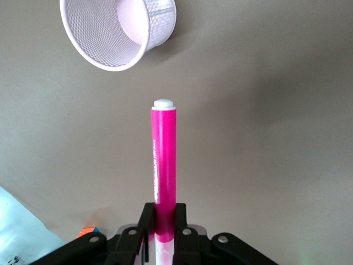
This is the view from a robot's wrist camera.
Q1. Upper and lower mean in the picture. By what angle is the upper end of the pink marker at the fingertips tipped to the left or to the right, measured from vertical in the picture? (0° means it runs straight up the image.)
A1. 1 degree left

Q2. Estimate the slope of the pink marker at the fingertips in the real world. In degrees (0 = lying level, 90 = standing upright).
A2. 18 degrees

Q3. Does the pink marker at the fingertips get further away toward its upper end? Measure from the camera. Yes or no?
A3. No

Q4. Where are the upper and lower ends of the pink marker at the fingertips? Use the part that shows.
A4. <163, 99> and <166, 264>

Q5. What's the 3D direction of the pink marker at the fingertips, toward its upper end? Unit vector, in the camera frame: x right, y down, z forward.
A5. x=0.00, y=-0.97, z=-0.25

